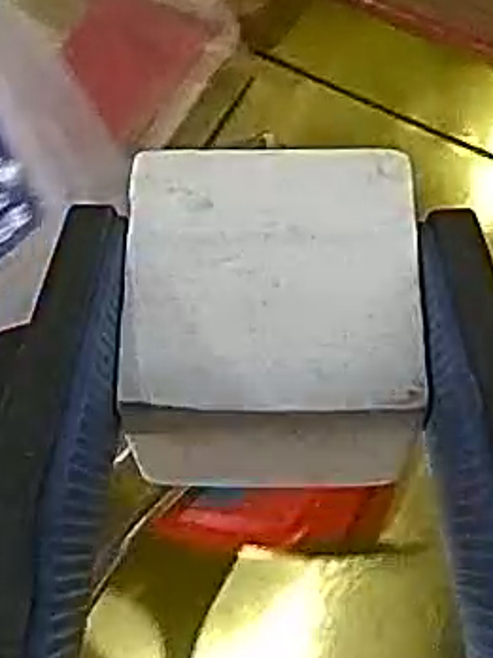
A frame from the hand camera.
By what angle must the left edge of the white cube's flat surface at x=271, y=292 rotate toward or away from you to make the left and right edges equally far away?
turn it 3° toward me
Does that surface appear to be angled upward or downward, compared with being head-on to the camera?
up
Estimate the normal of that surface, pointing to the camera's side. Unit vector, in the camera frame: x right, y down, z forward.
x=-0.07, y=-0.32, z=-0.94
